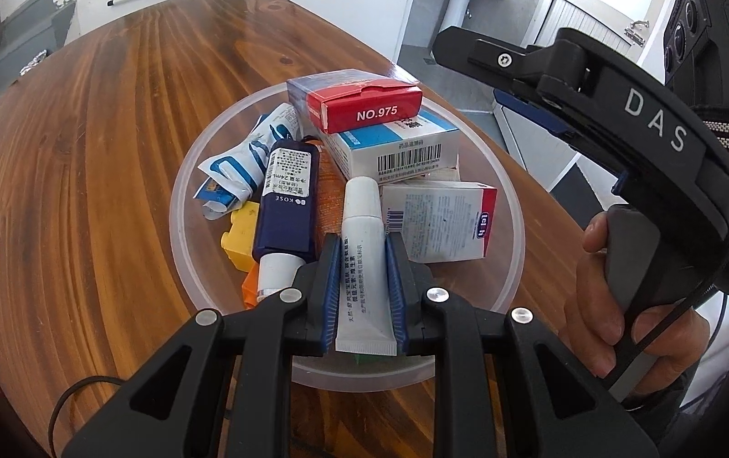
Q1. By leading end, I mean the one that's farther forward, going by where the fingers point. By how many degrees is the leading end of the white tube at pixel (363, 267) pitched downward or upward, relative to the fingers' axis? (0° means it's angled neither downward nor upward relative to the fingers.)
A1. 26° upward

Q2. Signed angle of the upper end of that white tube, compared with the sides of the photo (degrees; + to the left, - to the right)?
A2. 1

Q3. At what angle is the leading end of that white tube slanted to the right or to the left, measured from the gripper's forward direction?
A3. 0°

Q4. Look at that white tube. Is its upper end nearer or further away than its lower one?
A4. Further away

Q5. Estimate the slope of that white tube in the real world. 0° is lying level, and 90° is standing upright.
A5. 8°

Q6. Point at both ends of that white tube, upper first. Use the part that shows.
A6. (362, 176) and (364, 357)

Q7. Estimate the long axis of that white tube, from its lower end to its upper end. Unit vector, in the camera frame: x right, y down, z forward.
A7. (-0.02, -0.80, 0.59)

